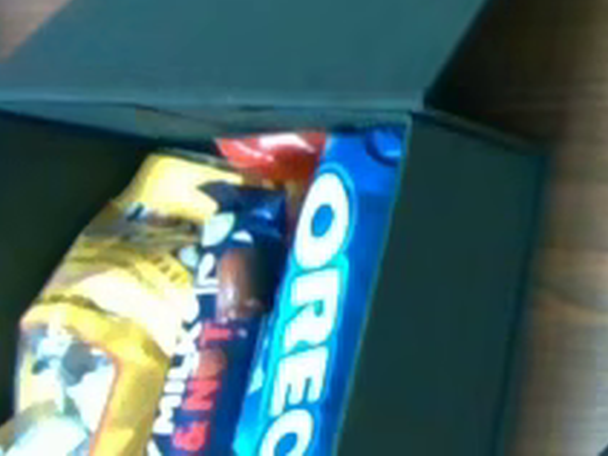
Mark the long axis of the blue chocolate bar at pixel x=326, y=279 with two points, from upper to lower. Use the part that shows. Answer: x=368, y=124 and x=279, y=455
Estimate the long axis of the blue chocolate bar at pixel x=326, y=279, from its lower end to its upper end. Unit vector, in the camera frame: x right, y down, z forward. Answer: (0.19, -0.97, 0.13)
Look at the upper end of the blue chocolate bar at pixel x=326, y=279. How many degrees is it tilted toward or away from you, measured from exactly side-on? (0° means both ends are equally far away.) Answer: away by 5°
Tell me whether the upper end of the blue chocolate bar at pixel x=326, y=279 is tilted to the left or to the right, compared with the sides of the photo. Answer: right
